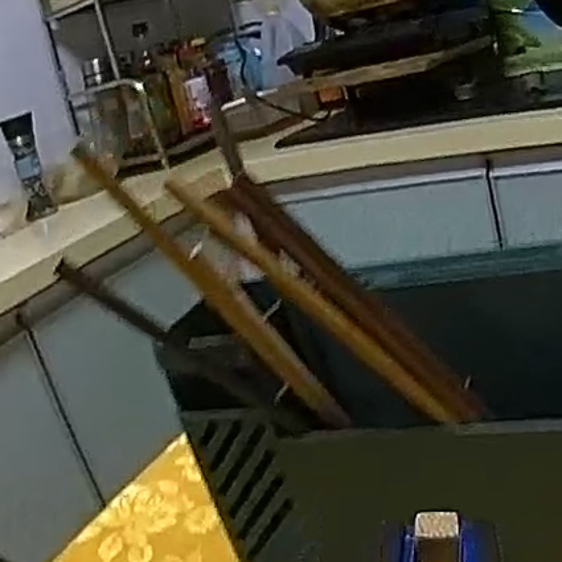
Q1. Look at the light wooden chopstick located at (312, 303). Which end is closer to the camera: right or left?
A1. Left

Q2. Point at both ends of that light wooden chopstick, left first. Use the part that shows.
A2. (169, 179) and (457, 426)

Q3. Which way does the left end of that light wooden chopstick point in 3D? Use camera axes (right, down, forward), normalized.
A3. (-0.76, -0.65, -0.11)

